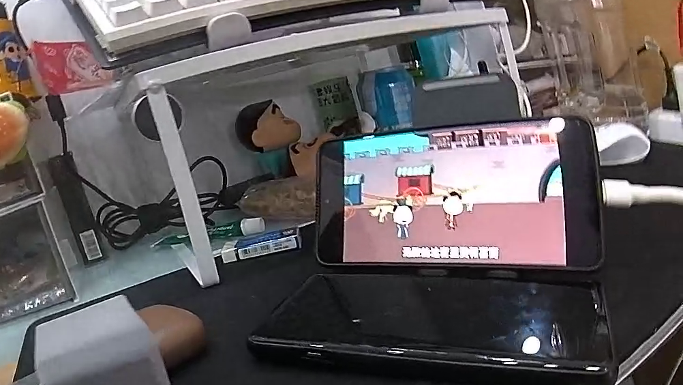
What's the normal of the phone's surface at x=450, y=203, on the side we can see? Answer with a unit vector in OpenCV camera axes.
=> [-0.45, -0.24, -0.86]
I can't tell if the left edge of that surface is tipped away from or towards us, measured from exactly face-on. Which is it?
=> away
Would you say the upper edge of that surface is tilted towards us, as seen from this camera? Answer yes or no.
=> no
